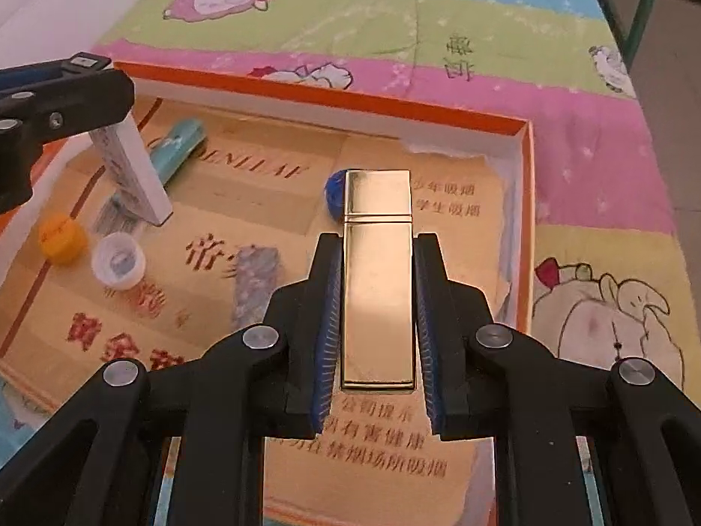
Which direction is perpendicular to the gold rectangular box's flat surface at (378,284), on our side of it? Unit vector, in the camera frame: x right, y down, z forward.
(-0.09, -0.33, -0.94)
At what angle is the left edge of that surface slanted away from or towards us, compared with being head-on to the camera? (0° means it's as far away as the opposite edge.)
away from us by 2 degrees
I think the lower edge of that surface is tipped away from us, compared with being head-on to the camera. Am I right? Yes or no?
no
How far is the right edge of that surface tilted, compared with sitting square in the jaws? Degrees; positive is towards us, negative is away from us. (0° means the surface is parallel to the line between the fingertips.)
2
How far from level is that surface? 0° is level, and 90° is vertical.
11 degrees
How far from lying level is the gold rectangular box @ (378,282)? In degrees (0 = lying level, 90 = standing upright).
10 degrees
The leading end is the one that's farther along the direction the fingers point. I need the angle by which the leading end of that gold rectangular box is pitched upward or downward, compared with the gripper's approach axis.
upward by 39 degrees
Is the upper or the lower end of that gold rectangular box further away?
the upper end
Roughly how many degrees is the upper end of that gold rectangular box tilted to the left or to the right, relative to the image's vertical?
to the left by 1 degree
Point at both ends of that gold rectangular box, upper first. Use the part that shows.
(376,169) and (380,394)
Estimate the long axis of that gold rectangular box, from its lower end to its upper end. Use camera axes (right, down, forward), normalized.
(0.01, -0.94, 0.33)
